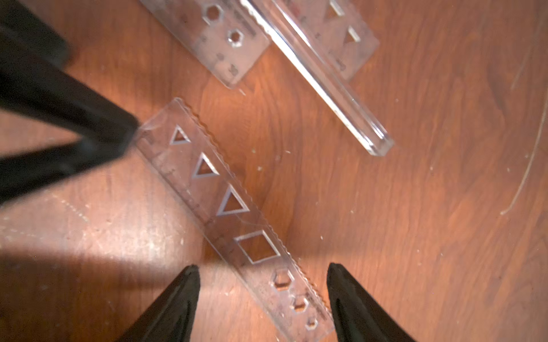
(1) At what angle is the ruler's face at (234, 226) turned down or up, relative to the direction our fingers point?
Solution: 17° up
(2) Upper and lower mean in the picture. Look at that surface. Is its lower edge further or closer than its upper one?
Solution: further
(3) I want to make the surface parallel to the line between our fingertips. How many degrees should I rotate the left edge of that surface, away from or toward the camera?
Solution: turn it 12° away from the camera
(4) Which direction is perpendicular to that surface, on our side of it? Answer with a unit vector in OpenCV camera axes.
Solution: (0.23, 0.18, -0.96)
